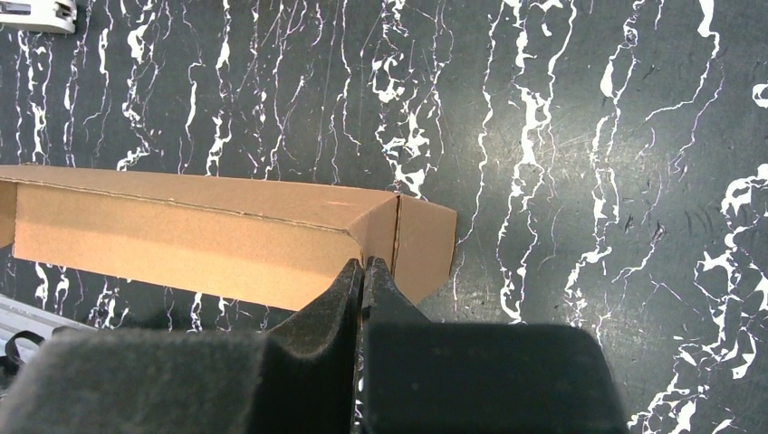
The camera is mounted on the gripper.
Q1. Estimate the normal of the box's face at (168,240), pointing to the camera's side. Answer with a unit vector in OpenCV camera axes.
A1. (-0.30, 0.09, -0.95)

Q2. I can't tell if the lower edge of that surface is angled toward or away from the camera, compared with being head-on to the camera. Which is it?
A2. away

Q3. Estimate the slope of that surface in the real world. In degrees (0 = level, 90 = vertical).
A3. 3°

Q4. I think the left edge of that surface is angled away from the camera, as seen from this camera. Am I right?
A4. yes

